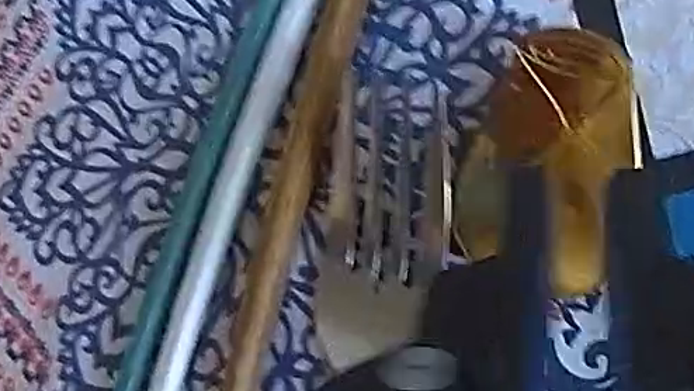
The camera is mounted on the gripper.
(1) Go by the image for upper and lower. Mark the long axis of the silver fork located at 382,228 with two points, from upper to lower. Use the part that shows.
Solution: 410,81 and 357,375
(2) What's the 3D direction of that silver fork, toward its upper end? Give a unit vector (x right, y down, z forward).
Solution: [0.20, -0.97, 0.11]
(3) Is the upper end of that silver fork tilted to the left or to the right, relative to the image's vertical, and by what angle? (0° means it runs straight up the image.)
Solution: Right by 10°.
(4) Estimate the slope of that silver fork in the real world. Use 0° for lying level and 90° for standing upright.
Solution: 0°.
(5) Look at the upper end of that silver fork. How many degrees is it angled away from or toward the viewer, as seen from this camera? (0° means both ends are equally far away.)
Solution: Away by 5°.
